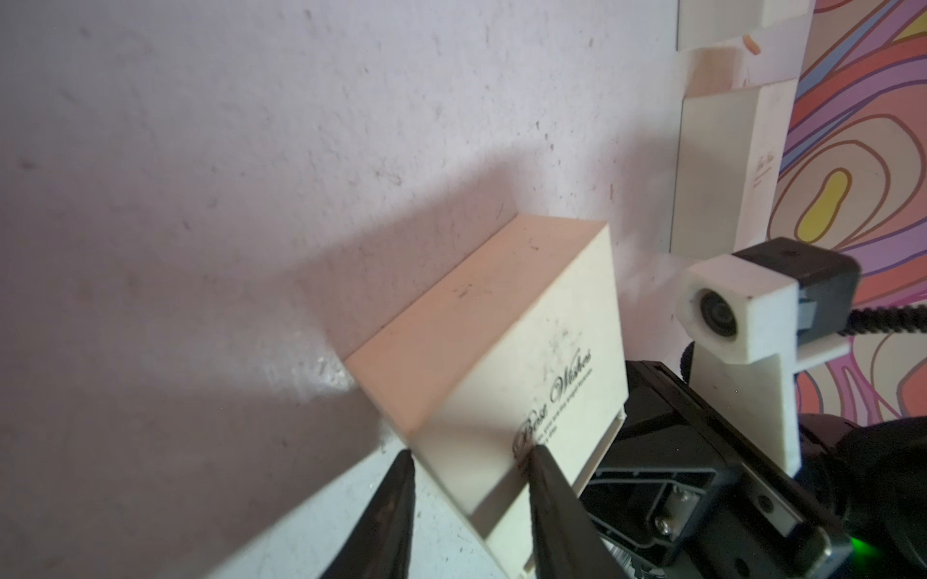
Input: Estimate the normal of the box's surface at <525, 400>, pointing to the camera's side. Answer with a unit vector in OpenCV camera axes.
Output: (0.62, 0.22, -0.75)
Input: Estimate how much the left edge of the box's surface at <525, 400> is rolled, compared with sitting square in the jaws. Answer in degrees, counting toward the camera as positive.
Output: 39
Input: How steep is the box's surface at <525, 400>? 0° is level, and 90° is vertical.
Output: 2°
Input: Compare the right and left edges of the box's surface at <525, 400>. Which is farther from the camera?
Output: Right
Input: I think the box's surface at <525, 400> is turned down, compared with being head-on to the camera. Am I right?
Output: Yes
